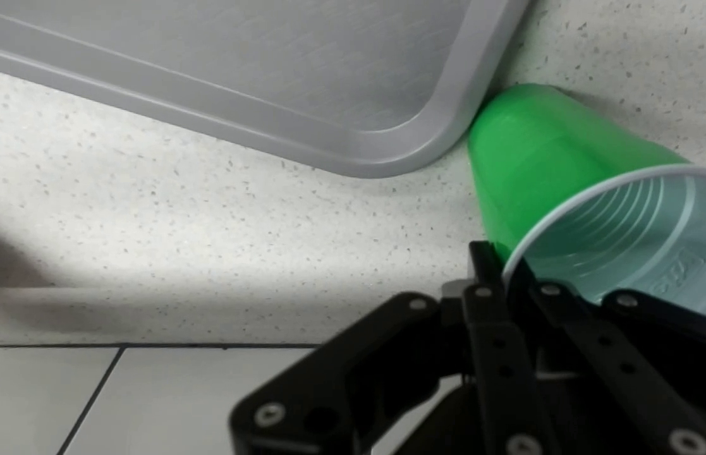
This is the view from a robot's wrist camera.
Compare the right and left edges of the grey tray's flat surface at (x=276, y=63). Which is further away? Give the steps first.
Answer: Normal (right, down, forward): [-0.11, 0.63, -0.77]
Result: left
